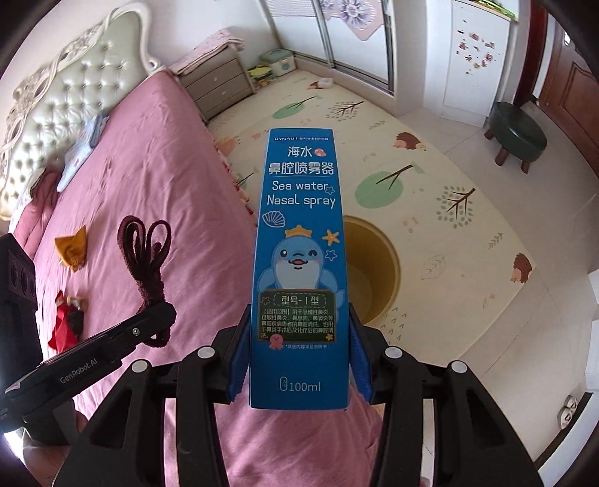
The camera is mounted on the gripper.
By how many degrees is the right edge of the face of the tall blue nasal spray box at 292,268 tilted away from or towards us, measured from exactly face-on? 3° towards us
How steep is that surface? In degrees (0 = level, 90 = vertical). 12°
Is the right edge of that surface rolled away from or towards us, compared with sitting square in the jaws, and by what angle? 2° towards us
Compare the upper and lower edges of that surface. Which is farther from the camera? the upper edge
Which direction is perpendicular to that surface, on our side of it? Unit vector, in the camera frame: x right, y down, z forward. (-0.02, -0.39, -0.92)
